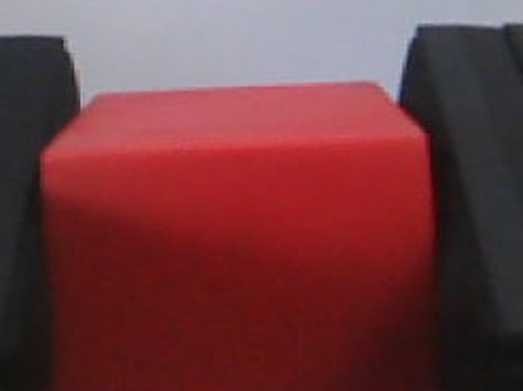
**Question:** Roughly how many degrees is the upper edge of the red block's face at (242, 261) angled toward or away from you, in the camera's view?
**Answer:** 27° toward me

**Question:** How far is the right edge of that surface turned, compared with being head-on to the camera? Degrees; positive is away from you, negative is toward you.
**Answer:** 2

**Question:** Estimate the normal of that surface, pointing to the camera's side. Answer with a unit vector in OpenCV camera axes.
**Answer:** x=0.05, y=0.40, z=-0.92

